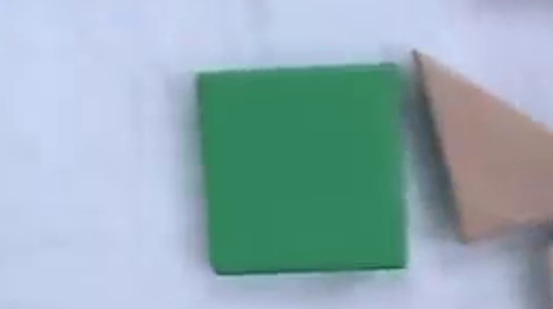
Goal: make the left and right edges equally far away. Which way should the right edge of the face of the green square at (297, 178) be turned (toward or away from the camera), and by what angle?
turn it away from the camera by 5°
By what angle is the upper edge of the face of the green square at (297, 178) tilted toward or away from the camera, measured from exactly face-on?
toward the camera by 2°
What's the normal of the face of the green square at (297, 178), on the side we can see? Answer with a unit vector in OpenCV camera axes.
x=-0.11, y=0.01, z=-0.99
